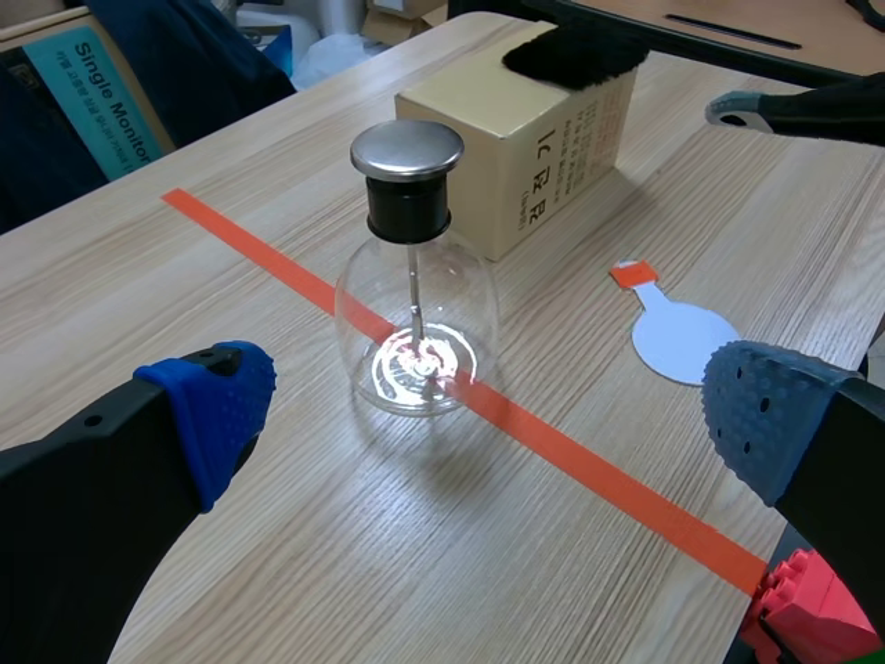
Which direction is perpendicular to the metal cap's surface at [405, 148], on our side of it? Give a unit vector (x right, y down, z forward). x=-0.01, y=-0.67, z=-0.74
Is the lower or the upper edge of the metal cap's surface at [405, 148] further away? The upper edge.
